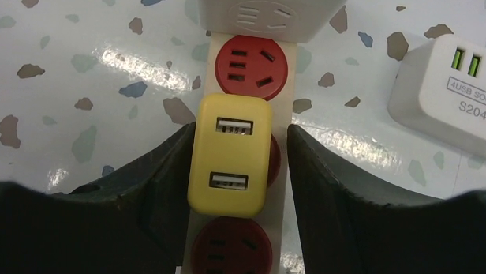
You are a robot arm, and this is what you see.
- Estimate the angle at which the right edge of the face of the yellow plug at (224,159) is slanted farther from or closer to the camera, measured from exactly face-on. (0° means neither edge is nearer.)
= closer by 4 degrees
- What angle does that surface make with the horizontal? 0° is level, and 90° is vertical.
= 5 degrees
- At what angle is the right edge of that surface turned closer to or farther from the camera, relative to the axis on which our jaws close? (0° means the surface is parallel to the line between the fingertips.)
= 0 degrees
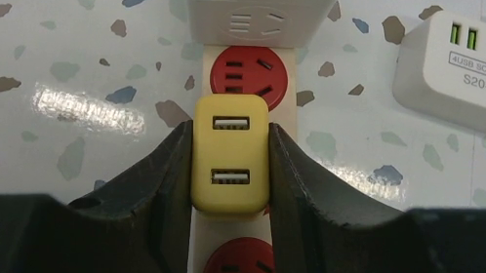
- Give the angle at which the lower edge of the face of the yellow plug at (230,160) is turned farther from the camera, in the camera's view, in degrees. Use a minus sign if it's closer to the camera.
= -7
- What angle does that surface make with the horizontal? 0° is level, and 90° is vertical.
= 4 degrees
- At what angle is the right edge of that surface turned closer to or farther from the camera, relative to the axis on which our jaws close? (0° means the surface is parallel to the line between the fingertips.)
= farther by 2 degrees
